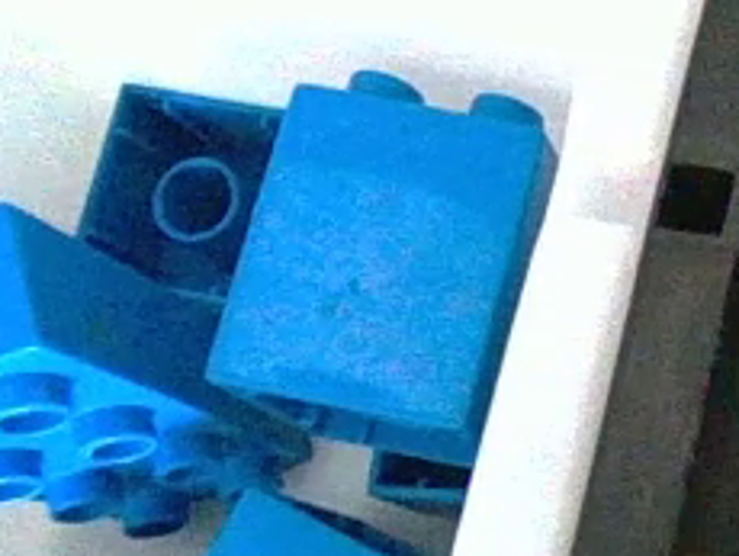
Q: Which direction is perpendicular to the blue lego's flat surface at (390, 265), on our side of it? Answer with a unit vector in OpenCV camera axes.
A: x=-0.36, y=-0.33, z=-0.87
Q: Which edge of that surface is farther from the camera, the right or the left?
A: The left edge.
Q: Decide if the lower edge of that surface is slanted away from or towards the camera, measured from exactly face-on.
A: Towards the camera.
